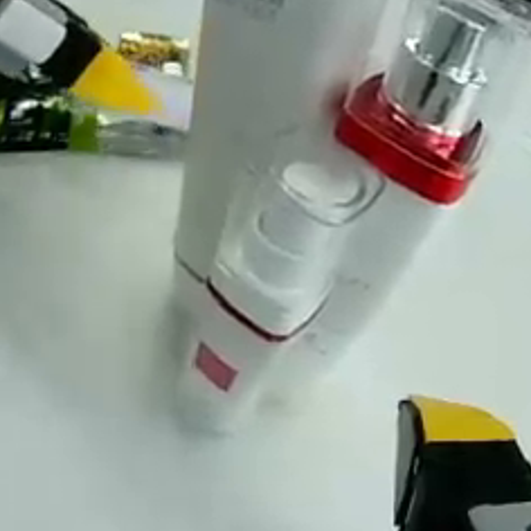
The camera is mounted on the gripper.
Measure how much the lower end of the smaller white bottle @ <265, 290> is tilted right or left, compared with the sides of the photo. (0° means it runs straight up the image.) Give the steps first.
Ends: lower <195, 426>; upper <325, 149>
Result: 25 degrees left.

